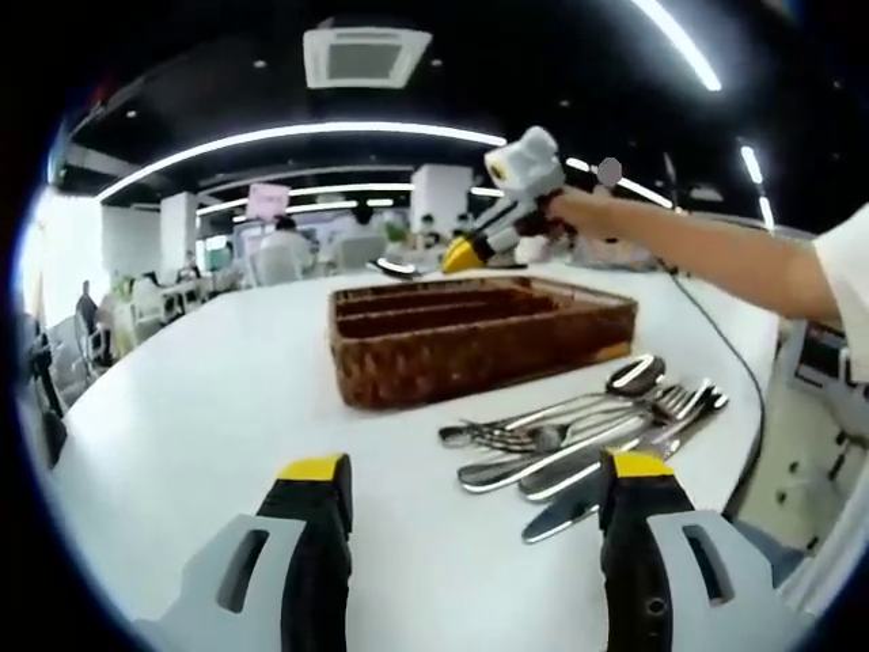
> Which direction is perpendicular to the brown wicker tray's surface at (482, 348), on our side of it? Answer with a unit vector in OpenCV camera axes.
(0.35, 0.21, -0.91)
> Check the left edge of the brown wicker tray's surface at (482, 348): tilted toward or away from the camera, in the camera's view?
Toward.
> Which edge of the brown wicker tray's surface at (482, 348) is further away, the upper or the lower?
Lower.
